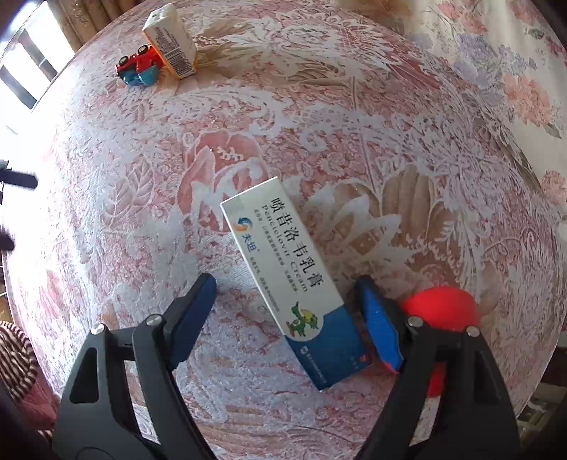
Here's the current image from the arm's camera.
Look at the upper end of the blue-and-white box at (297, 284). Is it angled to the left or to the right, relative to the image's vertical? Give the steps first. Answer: Ends: upper (250, 188); lower (345, 378)
Result: To the left
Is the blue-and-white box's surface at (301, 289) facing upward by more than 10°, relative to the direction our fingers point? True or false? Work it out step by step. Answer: Normal (right, down, forward): (-0.01, -0.20, -0.98)
Fingers: (0.01, -0.30, 0.96)
Result: True
